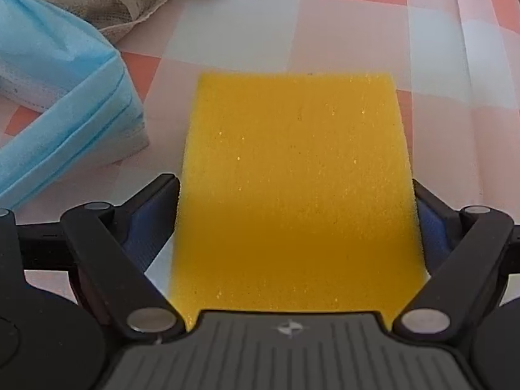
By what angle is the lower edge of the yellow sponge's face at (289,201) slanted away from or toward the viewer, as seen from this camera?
toward by 20 deg
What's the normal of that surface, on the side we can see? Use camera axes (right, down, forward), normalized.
x=-0.04, y=-0.36, z=-0.93
